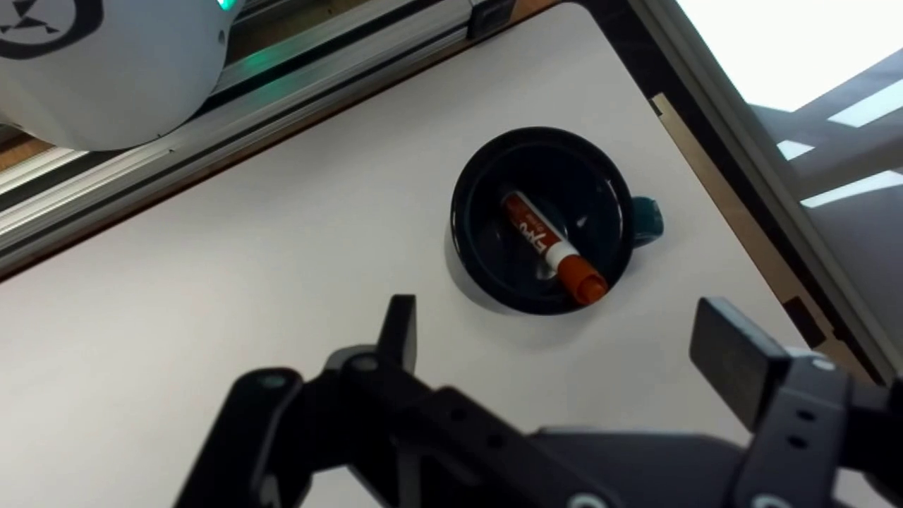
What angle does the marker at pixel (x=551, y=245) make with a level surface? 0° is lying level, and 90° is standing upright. 37°.
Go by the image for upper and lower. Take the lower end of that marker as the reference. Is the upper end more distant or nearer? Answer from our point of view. More distant.
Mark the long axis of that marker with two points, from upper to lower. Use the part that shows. (x=505, y=192) and (x=598, y=300)
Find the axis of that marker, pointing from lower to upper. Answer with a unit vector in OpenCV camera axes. [-0.40, -0.63, 0.67]
